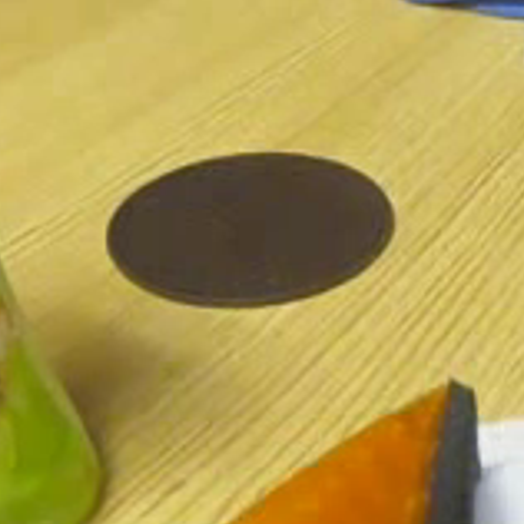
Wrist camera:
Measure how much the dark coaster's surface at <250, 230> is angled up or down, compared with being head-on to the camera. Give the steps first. Normal (right, down, forward): [-0.13, -0.80, -0.59]
Result: 55 degrees up
